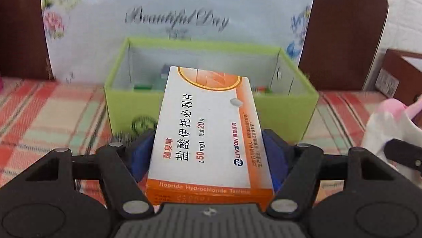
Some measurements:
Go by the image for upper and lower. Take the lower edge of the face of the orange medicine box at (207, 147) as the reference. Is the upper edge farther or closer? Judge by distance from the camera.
Farther
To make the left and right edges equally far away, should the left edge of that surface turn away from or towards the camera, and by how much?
Turn it 10° away from the camera
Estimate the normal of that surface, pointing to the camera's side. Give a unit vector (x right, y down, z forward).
[0.15, -0.71, -0.69]
